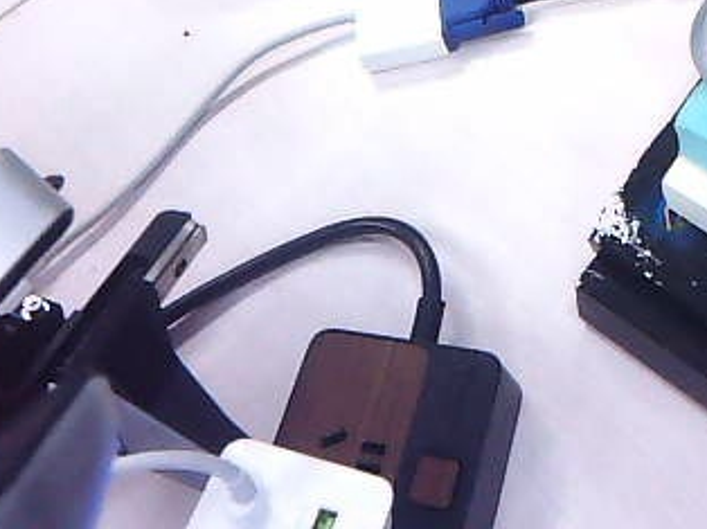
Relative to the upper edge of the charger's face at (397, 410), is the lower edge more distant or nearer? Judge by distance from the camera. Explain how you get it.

Normal (right, down, forward): x=-0.32, y=-0.40, z=-0.86
Result: Nearer.

